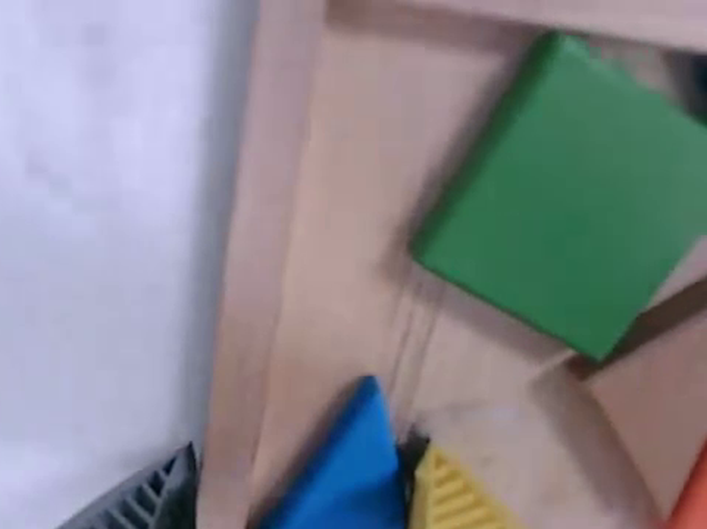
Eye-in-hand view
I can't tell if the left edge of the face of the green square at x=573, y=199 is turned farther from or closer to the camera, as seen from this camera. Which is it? Closer
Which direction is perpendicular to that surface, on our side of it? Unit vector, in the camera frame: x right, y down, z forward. x=0.13, y=0.26, z=-0.96
